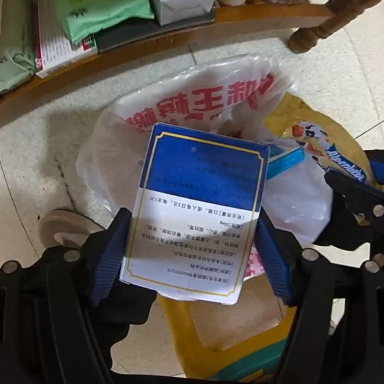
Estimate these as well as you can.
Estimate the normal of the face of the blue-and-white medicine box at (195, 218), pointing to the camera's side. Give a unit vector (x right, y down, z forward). x=-0.01, y=-0.01, z=-1.00
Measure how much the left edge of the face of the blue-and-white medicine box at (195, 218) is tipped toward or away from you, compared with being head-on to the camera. 0°
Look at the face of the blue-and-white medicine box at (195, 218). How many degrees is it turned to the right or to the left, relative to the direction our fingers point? 2° to the left
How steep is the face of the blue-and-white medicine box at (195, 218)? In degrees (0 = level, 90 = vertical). 14°
